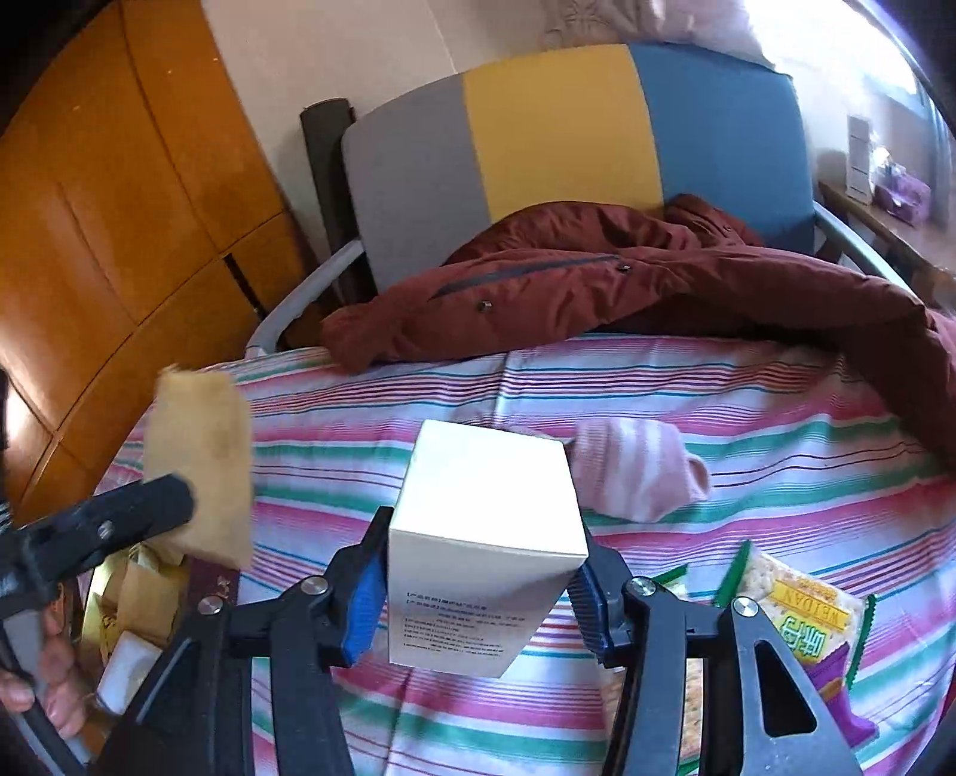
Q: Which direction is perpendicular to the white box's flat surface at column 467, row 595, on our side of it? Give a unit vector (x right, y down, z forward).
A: (-0.05, 0.40, -0.91)
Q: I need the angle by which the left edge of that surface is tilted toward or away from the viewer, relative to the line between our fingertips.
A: Away from the viewer by 3 degrees.
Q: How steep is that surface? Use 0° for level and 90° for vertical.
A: 72 degrees.
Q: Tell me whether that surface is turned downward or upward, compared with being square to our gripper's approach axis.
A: Downward.
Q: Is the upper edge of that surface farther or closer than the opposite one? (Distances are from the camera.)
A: Closer.
